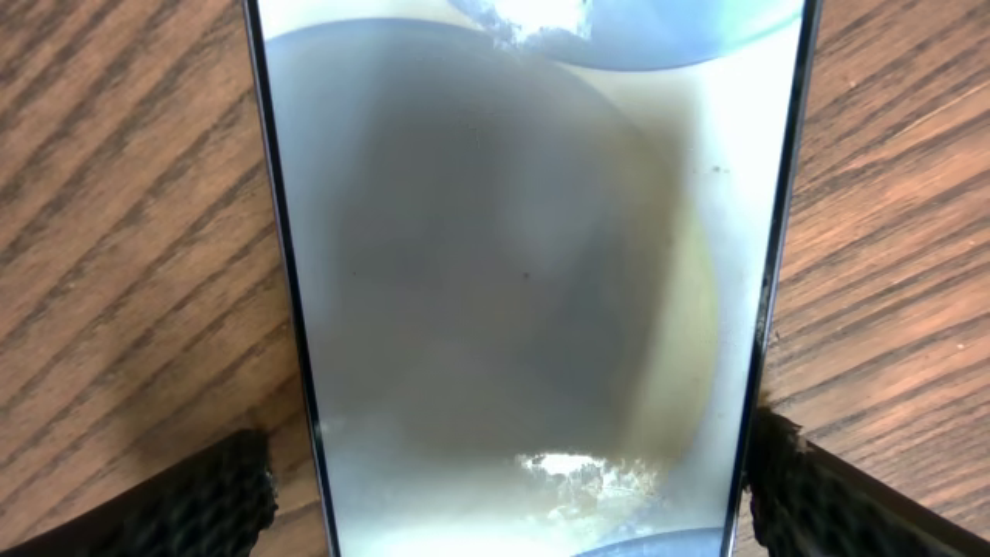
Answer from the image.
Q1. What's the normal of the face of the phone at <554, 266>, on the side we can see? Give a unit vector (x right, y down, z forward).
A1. (-0.01, 0.31, -0.95)

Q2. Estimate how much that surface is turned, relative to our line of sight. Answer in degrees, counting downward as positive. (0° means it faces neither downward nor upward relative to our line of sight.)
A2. 17

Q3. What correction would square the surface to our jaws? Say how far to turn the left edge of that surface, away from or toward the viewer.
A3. 0 deg

